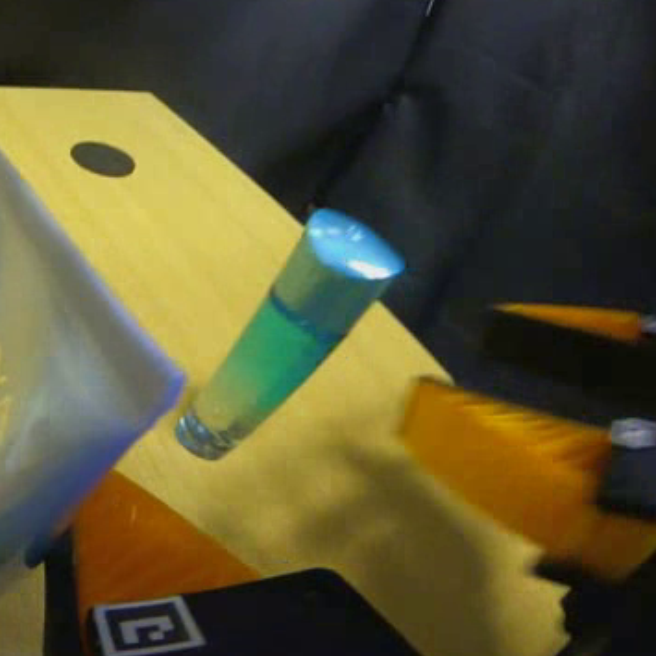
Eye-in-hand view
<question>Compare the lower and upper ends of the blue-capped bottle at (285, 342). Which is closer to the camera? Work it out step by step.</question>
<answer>Ends: upper (367, 226); lower (191, 451)
Axis, lower to upper (right, down, forward): [0.46, -0.63, -0.62]
Result: the upper end</answer>
